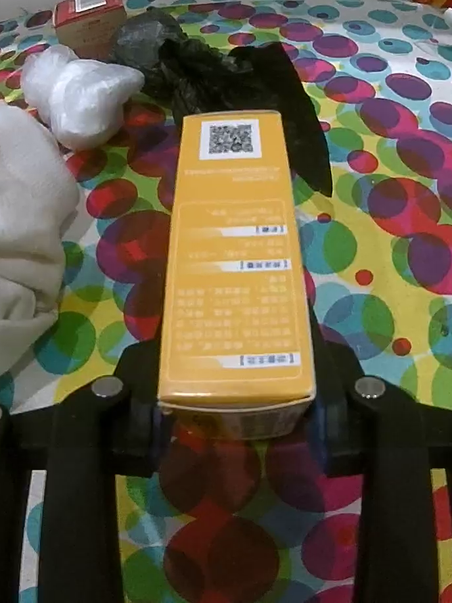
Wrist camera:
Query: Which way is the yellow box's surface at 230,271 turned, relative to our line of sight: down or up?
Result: up
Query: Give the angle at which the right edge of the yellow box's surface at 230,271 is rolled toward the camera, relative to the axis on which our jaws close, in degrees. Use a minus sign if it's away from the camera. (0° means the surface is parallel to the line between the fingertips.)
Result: 2
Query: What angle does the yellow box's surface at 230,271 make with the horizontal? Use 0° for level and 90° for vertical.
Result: 2°
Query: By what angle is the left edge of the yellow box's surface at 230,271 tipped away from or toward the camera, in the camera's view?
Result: 3° away
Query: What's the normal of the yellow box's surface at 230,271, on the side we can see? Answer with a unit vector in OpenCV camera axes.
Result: (-0.05, -0.42, -0.91)
